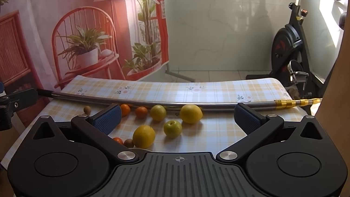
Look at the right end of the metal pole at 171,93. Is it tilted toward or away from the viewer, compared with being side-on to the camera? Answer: toward
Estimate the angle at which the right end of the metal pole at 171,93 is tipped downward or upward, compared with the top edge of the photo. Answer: 1° down
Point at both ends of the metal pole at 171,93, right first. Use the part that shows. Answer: 291,90 and 52,87
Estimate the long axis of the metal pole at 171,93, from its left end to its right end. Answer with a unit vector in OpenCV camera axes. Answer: [0.99, 0.01, -0.12]
